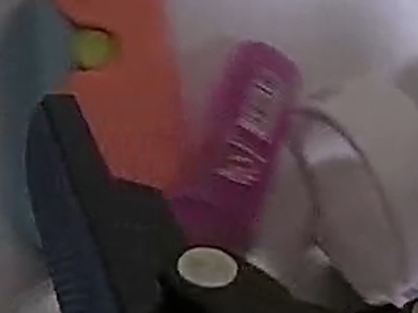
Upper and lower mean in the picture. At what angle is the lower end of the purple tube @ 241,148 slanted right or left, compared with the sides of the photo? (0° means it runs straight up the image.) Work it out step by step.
Ends: lower 205,250; upper 272,44
Result: 18° left

